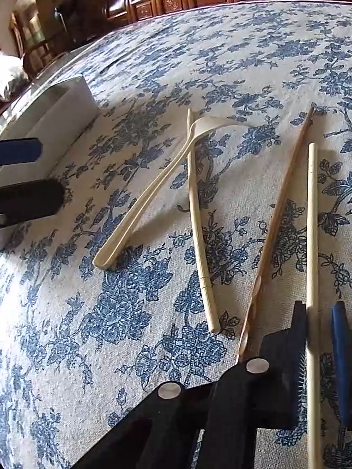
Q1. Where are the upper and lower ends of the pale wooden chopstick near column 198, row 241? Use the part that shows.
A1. column 190, row 148 and column 215, row 332

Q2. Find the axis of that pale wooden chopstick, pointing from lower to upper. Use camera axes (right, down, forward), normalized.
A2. [-0.07, -0.81, 0.58]

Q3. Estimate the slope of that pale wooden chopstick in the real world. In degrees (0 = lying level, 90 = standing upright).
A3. 1°

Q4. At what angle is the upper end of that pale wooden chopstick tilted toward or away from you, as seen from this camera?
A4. 38° away from me

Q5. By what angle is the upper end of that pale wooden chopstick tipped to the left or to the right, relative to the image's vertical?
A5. 8° to the left

